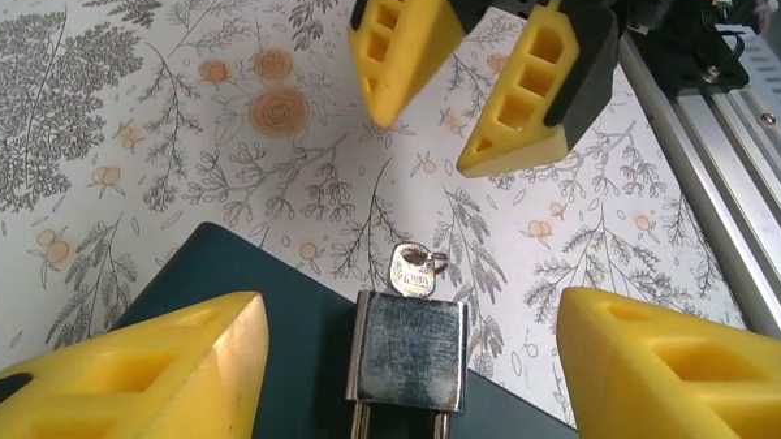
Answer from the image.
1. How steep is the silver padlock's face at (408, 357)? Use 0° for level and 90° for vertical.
4 degrees
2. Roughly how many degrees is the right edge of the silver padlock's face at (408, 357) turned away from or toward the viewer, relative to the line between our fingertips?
away from the viewer by 11 degrees
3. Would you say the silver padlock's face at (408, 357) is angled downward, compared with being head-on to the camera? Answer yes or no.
no
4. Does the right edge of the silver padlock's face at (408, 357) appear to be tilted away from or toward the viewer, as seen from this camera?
away from the viewer
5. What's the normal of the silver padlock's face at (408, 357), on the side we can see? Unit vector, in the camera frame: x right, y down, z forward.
(0.14, -0.38, -0.91)
